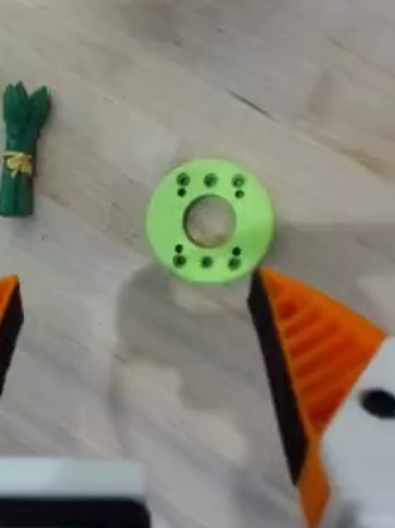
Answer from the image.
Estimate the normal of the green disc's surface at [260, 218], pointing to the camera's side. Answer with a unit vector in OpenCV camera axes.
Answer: (-0.05, 0.03, -1.00)
